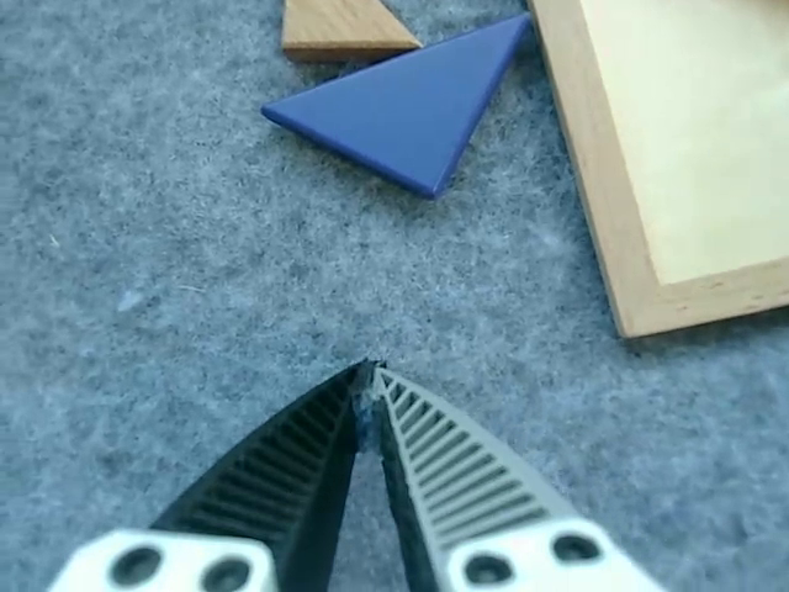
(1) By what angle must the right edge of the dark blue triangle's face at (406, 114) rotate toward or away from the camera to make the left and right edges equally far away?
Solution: turn it 5 deg away from the camera
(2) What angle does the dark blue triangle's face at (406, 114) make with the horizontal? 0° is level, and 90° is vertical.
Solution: 0 deg
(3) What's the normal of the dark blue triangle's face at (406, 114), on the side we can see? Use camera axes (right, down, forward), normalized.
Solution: [-0.10, -0.05, -0.99]
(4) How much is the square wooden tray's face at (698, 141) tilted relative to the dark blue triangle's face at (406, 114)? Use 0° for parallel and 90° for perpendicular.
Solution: 0 deg
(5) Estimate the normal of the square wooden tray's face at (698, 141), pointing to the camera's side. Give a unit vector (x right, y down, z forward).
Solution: [-0.10, -0.05, -0.99]
